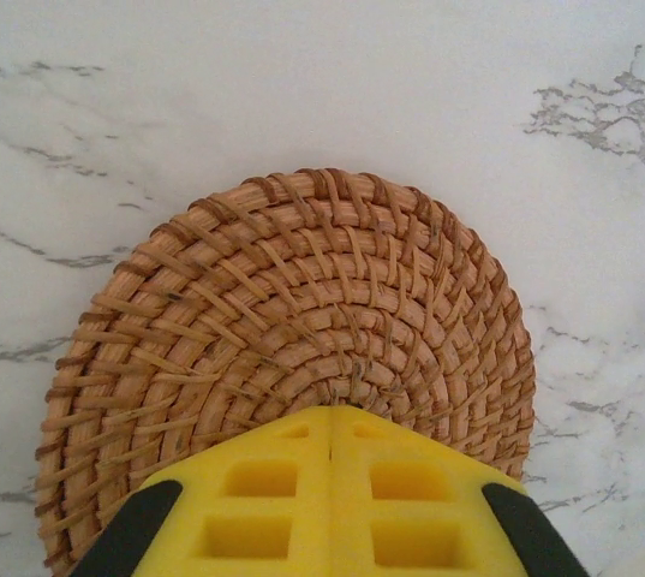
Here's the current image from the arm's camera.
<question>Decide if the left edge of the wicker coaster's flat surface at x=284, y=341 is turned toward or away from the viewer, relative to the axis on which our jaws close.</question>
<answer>Toward</answer>
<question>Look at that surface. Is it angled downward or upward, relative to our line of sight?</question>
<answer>Down</answer>
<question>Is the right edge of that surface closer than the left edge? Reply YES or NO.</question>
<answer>NO</answer>
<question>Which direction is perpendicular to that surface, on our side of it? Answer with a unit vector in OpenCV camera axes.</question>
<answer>(0.38, 0.12, -0.92)</answer>
